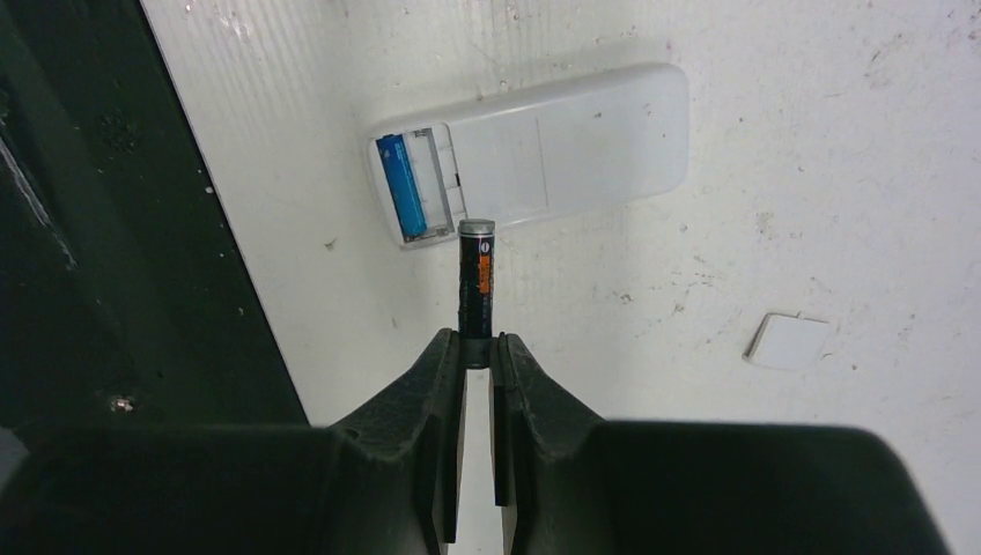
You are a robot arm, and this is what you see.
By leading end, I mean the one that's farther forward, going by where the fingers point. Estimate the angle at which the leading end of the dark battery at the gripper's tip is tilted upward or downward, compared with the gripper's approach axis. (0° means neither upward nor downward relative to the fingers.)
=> Upward by 56 deg.
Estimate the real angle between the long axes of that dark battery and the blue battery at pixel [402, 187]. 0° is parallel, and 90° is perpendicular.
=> 20 deg.
